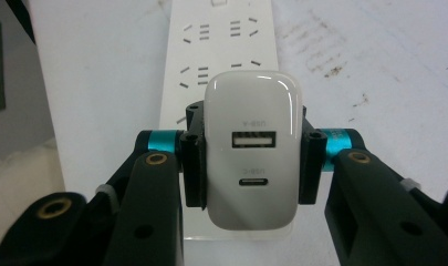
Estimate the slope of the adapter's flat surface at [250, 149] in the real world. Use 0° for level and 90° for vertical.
29°
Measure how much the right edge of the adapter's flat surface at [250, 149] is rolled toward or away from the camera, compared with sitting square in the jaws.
toward the camera by 3°
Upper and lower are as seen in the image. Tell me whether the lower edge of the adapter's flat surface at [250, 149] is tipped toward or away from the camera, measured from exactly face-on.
away from the camera
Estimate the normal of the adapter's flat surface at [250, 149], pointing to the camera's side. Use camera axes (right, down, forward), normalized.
x=-0.05, y=0.14, z=-0.99
